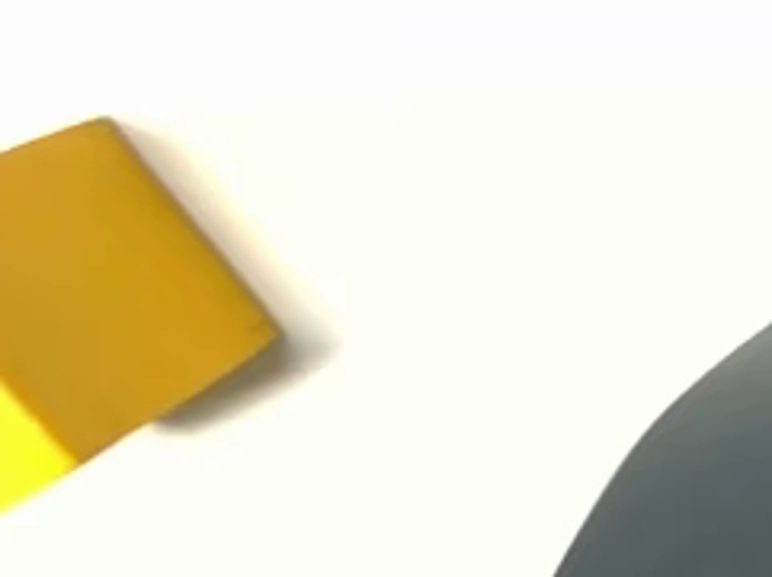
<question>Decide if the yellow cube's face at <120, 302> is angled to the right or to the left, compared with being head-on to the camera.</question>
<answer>Right</answer>
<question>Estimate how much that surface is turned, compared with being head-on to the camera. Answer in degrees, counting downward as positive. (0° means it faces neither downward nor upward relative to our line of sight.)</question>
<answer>-25</answer>
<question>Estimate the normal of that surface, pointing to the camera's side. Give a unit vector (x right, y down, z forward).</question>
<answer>x=0.59, y=-0.37, z=-0.71</answer>
